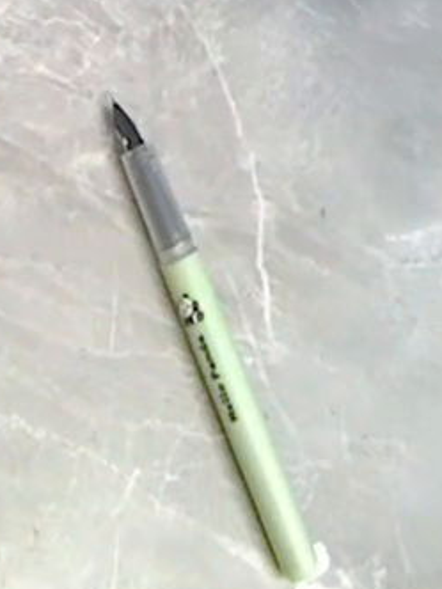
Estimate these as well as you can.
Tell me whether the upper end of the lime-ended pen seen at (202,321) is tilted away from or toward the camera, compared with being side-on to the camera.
Toward the camera
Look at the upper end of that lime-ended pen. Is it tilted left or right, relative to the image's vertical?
Left
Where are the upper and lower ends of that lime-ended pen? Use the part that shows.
(115,98) and (303,581)
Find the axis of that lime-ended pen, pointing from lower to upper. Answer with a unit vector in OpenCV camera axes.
x=-0.41, y=-0.90, z=-0.13
